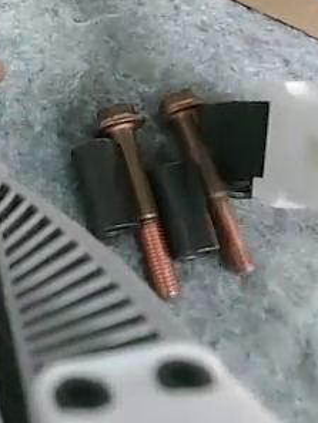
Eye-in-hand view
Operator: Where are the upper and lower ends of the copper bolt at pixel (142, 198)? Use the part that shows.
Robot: (116, 104) and (170, 299)
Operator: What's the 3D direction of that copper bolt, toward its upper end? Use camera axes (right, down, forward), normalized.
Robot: x=-0.24, y=-0.96, z=0.12
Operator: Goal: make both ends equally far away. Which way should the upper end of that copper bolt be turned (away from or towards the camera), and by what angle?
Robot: turn it 9° towards the camera
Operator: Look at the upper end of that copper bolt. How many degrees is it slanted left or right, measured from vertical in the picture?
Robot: 15° left
